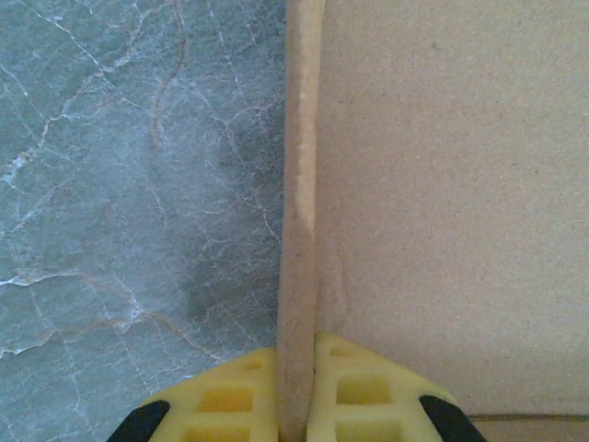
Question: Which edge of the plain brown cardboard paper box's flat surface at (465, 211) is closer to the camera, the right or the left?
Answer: the left edge

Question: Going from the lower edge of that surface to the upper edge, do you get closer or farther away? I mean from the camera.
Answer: closer

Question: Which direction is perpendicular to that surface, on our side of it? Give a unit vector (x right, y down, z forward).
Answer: [0.09, 0.17, -0.98]

